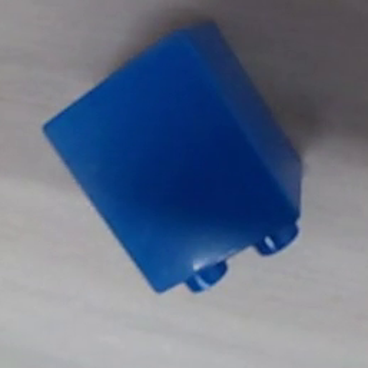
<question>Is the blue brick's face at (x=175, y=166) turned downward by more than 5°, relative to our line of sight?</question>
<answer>Yep</answer>
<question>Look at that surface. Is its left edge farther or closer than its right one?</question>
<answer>Farther</answer>
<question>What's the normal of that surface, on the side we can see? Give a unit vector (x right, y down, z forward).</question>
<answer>[-0.19, 0.32, -0.93]</answer>
